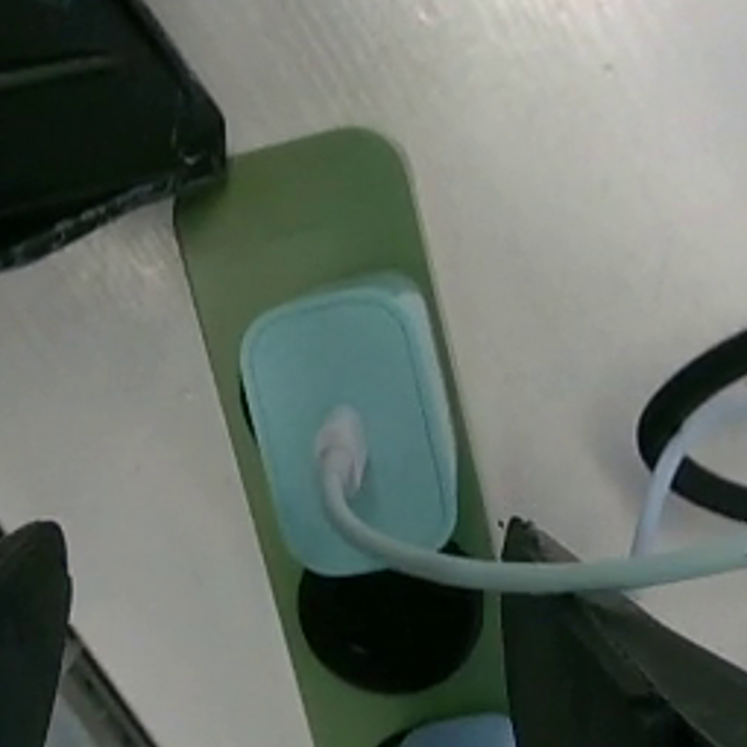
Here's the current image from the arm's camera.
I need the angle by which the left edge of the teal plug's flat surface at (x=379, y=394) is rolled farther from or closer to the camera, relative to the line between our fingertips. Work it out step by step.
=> Normal (right, down, forward): x=-0.02, y=0.14, z=-0.99
Line between the fingertips: x=1.00, y=0.00, z=0.03
Result: 3° farther
